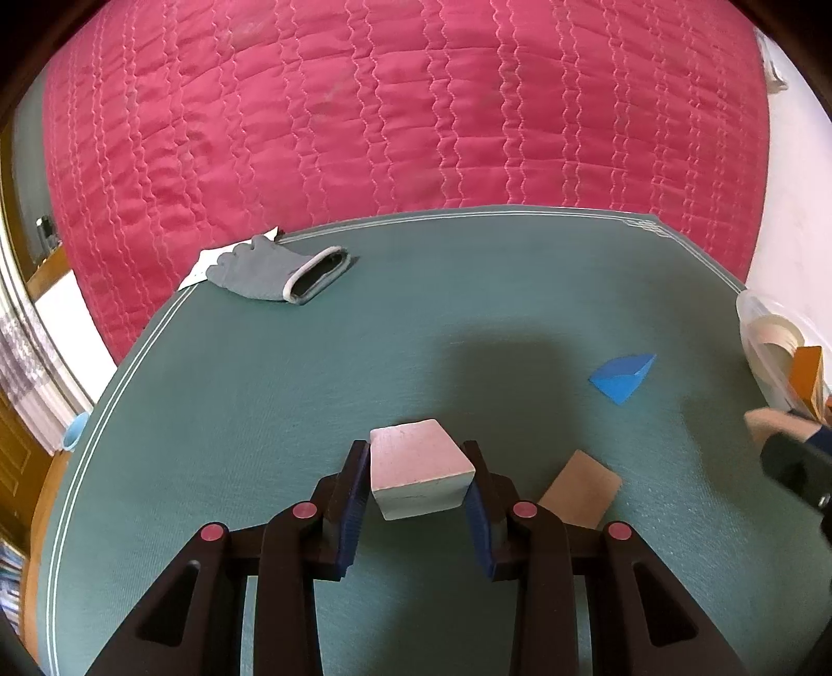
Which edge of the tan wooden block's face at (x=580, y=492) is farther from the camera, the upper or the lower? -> upper
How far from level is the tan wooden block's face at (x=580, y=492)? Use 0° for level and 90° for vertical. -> 1°
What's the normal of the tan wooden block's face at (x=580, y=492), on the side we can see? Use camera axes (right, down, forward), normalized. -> (-0.09, -0.76, -0.65)
